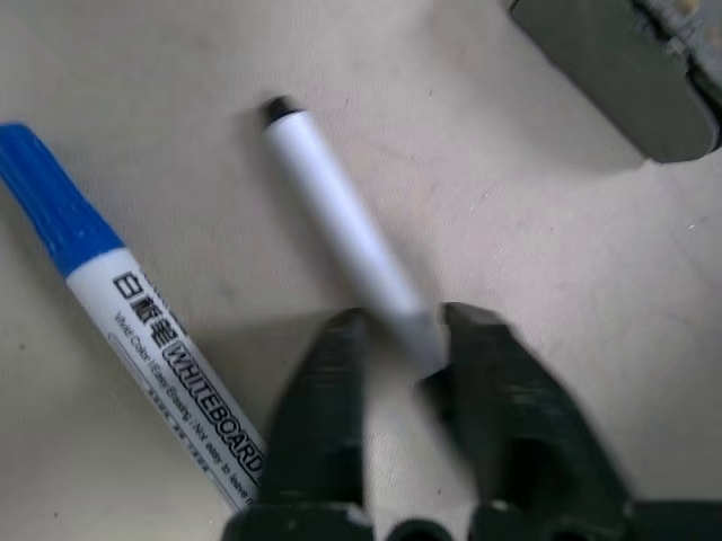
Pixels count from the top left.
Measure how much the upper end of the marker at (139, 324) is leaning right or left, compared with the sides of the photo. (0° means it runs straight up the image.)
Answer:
Left by 35 deg
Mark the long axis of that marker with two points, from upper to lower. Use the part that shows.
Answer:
(0, 125) and (260, 494)
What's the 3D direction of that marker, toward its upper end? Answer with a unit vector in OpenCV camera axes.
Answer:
[-0.58, -0.81, 0.01]
